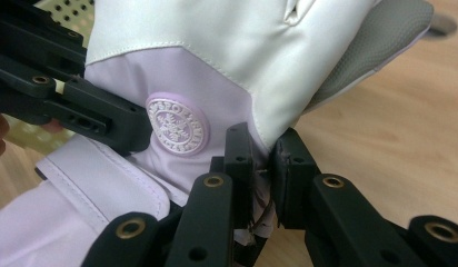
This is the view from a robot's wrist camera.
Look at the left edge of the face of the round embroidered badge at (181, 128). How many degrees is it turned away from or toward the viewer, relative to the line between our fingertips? Away from the viewer by 2 degrees
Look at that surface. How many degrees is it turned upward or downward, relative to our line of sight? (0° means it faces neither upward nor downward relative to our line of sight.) Downward by 25 degrees
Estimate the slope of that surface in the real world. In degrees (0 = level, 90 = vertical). 58 degrees
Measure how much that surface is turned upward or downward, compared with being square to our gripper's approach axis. Downward by 7 degrees
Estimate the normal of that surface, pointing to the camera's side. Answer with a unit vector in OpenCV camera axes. x=-0.05, y=0.43, z=-0.90
